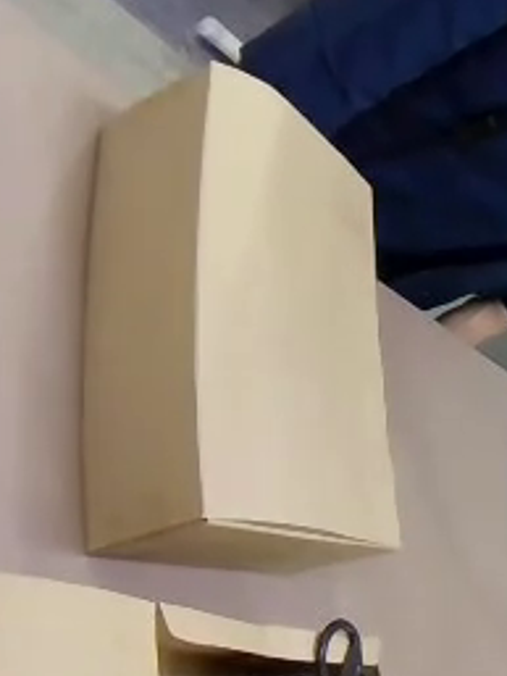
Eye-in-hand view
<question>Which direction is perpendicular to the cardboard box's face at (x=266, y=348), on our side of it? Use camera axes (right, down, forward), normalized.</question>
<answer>[0.76, -0.28, -0.59]</answer>
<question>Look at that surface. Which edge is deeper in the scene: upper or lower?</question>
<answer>Upper</answer>
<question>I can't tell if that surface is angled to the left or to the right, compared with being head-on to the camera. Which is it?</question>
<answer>Right</answer>
